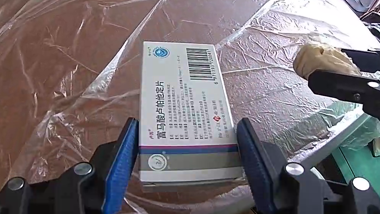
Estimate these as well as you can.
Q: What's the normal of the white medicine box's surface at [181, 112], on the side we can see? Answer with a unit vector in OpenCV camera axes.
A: (0.16, -0.55, -0.82)
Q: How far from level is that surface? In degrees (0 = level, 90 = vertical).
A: 3°
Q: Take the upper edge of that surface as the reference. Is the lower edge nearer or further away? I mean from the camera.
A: nearer
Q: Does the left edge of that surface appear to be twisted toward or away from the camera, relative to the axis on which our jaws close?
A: toward the camera
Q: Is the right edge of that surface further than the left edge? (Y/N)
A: Y
